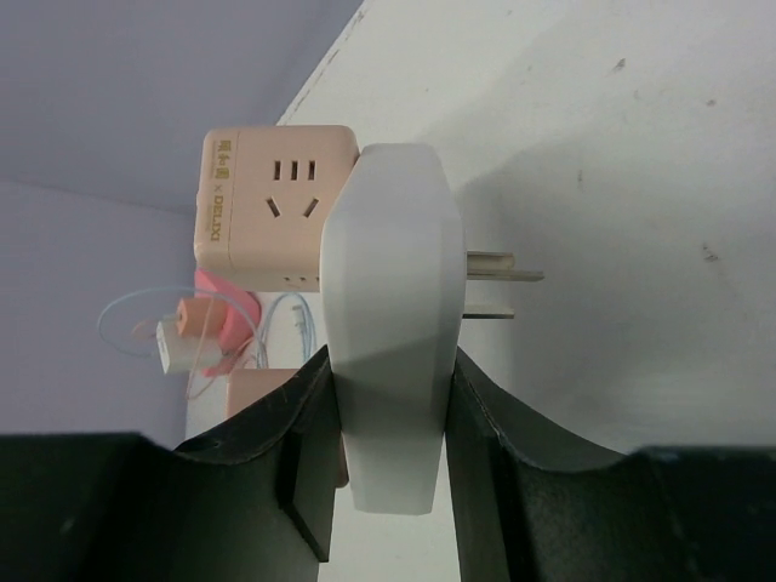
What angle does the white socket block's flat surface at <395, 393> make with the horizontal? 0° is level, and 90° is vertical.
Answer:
68°
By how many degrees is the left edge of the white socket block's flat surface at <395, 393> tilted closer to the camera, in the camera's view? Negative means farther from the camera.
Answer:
-2
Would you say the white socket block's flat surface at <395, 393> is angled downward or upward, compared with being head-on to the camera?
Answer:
downward
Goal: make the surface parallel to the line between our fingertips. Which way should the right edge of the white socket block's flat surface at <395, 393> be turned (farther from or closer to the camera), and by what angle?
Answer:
turn it farther from the camera by 1°
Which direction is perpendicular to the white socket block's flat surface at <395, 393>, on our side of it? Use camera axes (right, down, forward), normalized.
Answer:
[-0.03, 0.61, -0.79]
